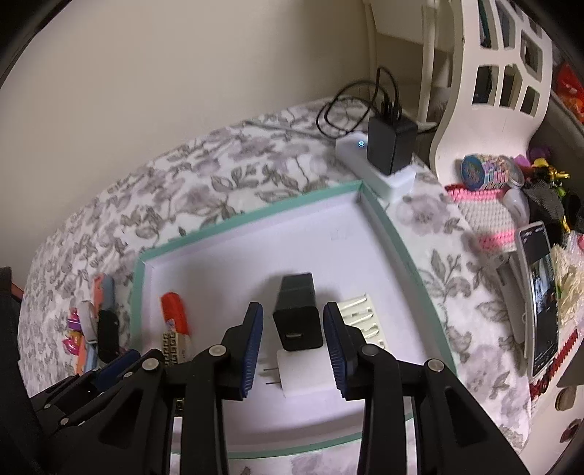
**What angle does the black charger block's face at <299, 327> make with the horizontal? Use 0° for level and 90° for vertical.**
52°

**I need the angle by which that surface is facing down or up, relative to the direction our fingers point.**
Down by 7°

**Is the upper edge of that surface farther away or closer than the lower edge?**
Closer

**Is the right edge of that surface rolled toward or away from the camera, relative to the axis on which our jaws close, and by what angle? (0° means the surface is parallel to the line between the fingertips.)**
0°

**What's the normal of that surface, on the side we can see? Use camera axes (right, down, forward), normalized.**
[0.00, 0.31, -0.95]

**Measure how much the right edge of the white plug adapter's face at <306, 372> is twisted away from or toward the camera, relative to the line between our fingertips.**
Toward the camera by 10°

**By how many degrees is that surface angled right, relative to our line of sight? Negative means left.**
-6

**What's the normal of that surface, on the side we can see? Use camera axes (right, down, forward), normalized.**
[-0.17, -0.52, -0.84]

